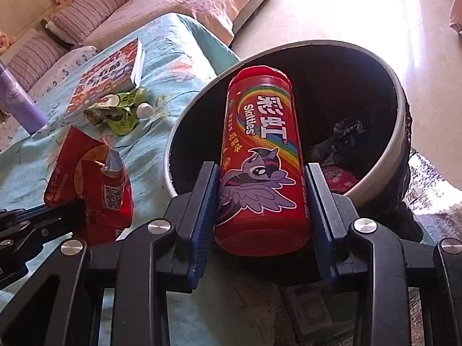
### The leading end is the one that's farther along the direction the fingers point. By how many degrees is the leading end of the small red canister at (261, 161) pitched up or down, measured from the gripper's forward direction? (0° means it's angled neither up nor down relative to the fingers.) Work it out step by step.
Ends: upper (260, 66); lower (261, 256)
Axis, lower to upper (right, down, forward): x=0.06, y=-0.82, z=0.57
Fingers: x=0.08, y=-0.50, z=0.86
Result: Up by 25°.

